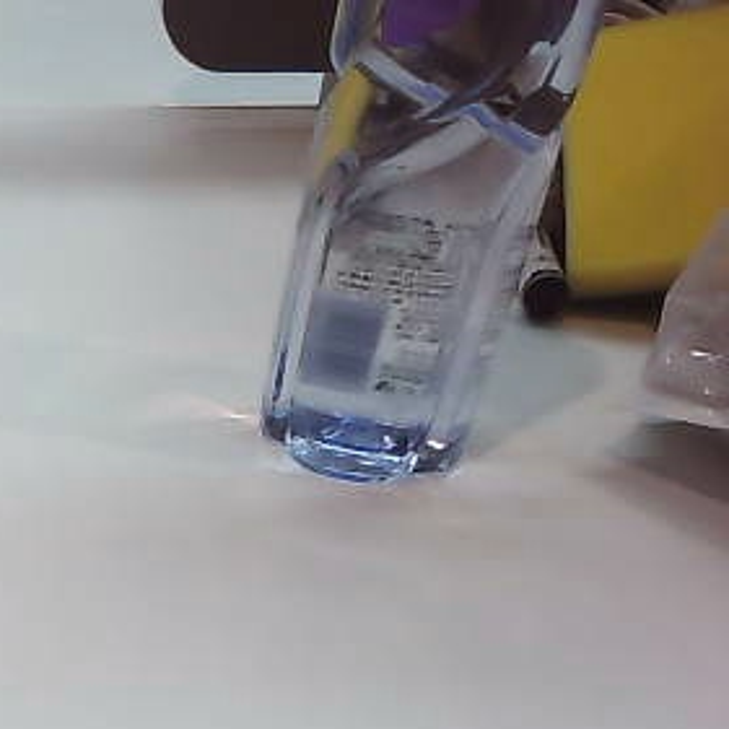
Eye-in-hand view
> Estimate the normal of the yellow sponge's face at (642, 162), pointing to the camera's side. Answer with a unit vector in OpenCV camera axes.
x=-0.10, y=-0.29, z=-0.95
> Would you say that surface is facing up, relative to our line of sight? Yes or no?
Yes
